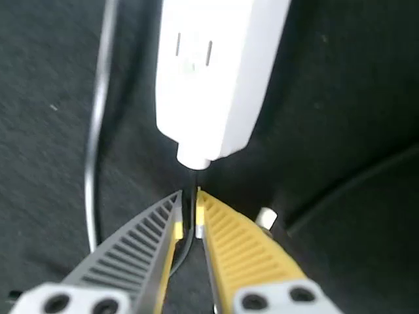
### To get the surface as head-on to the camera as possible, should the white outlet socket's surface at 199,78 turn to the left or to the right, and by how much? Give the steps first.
Normal (right, down, forward): [-0.52, 0.27, -0.81]
Result: Turn it right by 33 degrees

